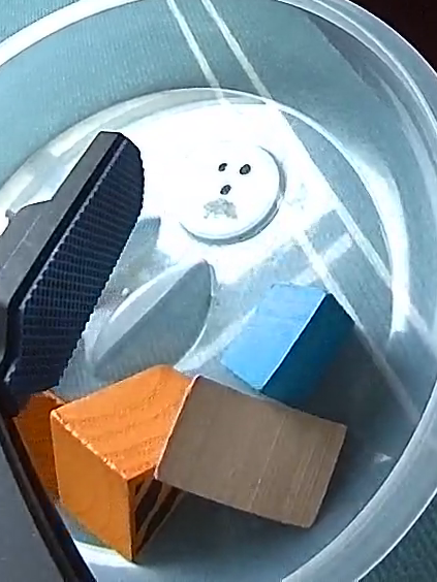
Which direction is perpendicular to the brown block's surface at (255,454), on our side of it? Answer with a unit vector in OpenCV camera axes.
x=0.16, y=-0.26, z=-0.95
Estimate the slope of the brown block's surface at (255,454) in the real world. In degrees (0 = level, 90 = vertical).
34 degrees
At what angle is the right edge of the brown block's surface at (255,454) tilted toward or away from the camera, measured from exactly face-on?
12 degrees away
